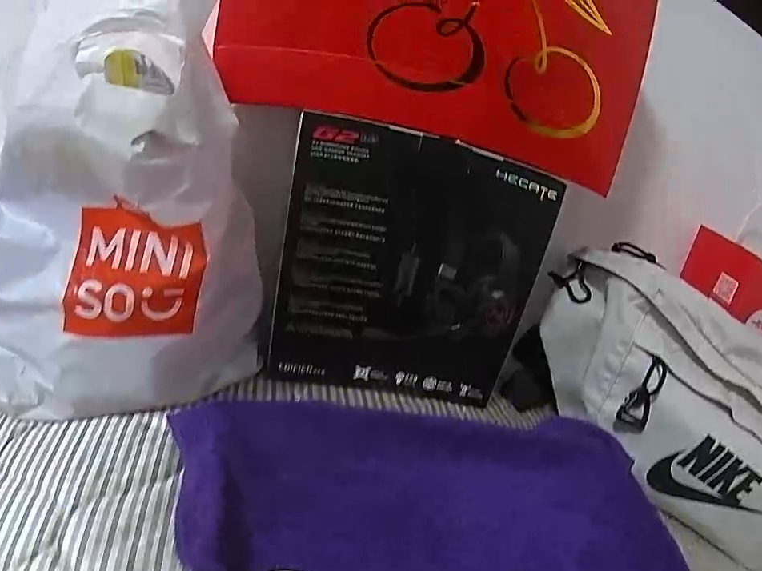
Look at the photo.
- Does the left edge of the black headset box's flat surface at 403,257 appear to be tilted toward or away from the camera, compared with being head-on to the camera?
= Toward
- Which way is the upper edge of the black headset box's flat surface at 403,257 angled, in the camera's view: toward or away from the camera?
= Toward
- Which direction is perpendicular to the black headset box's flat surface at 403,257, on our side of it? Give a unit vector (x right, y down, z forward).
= [0.17, 0.34, -0.93]
